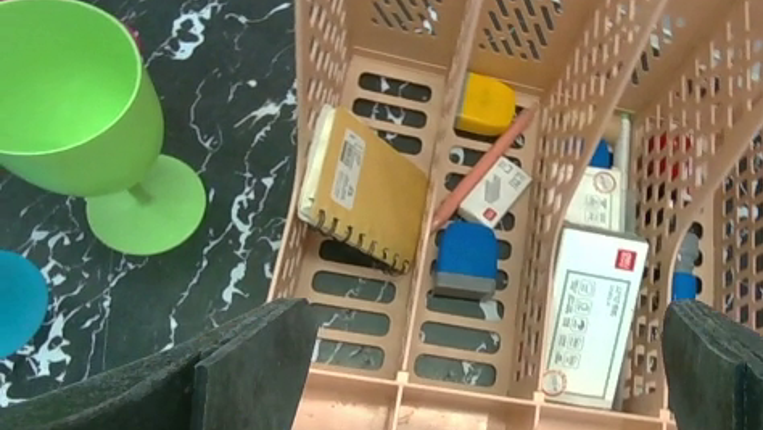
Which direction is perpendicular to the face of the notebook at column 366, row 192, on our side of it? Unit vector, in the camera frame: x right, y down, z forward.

(0.77, -0.11, -0.63)

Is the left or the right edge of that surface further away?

the right edge

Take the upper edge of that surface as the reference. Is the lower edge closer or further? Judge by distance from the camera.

closer

